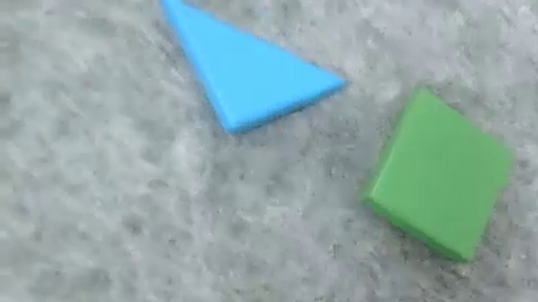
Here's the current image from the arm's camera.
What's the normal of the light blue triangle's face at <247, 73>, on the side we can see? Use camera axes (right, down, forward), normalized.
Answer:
[0.18, -0.25, -0.95]
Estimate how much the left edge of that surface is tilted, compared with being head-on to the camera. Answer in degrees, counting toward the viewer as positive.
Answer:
9
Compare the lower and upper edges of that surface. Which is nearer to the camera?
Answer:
Lower
